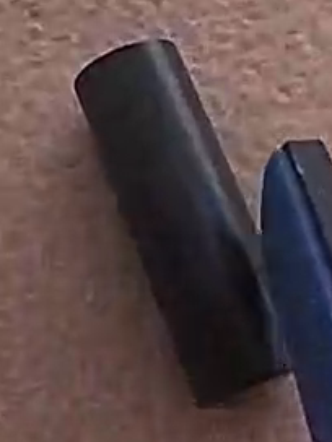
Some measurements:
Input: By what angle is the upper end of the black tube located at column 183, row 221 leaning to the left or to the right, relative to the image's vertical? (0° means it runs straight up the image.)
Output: Left by 20°.
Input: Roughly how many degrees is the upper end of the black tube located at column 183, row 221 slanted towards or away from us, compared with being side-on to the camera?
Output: Away by 10°.
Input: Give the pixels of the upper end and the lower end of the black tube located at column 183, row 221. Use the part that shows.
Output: column 119, row 47 and column 248, row 393
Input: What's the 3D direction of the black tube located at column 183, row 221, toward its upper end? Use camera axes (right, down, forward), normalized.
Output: [-0.34, -0.92, 0.18]
